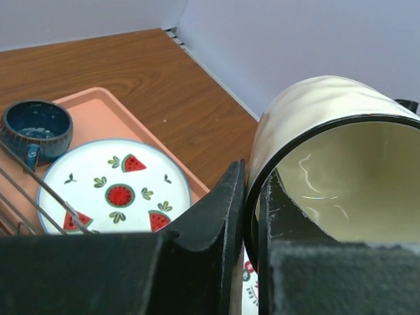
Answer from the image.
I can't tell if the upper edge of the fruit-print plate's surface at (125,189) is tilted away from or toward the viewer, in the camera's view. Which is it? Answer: away
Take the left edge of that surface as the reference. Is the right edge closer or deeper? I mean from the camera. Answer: deeper
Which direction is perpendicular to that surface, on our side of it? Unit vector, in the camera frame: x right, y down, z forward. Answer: (0.36, -0.57, -0.74)
